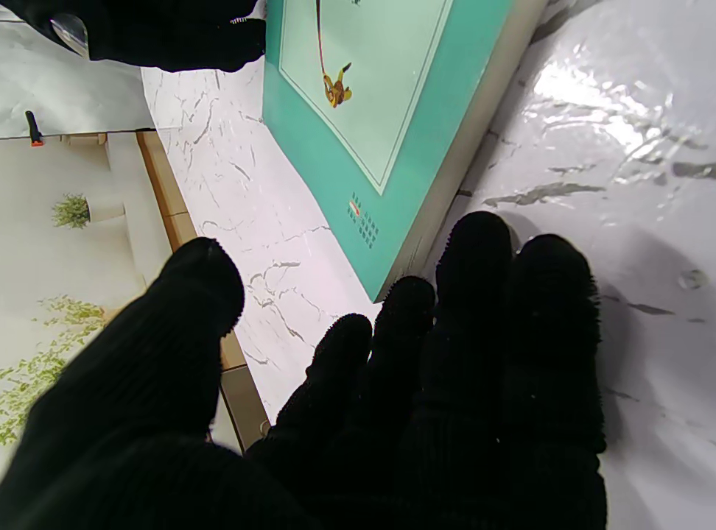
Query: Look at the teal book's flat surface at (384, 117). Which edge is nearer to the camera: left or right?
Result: The right edge
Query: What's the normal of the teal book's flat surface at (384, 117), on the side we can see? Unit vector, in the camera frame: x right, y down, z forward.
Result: (-0.85, 0.18, -0.49)
